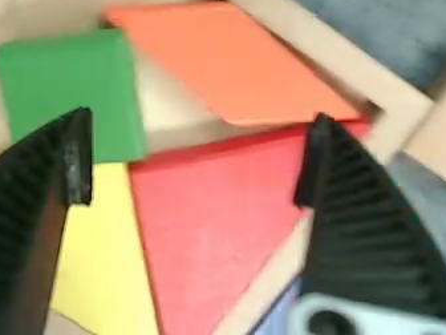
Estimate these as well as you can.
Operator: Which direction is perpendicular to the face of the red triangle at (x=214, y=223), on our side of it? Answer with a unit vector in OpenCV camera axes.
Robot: (0.16, 0.41, -0.90)
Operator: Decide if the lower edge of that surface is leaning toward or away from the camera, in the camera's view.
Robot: Away.
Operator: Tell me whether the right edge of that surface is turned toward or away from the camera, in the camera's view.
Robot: Away.
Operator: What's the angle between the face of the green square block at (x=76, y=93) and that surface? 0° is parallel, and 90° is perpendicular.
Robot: 3 degrees.
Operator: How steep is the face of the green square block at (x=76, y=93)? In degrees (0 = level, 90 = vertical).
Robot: 2 degrees.
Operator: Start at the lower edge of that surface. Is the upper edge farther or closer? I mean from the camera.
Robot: Closer.
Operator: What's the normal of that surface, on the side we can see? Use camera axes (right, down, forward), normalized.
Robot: (0.12, 0.42, -0.90)
